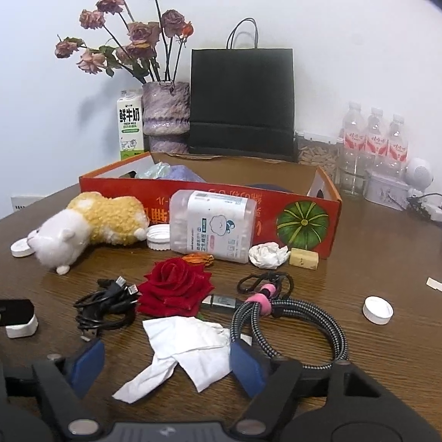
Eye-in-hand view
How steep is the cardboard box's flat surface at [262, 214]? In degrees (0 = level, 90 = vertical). 88 degrees.
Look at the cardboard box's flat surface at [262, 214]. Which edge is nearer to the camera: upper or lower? The upper edge.
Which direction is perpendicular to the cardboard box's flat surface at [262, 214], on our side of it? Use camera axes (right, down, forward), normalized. [-0.21, 0.38, -0.90]
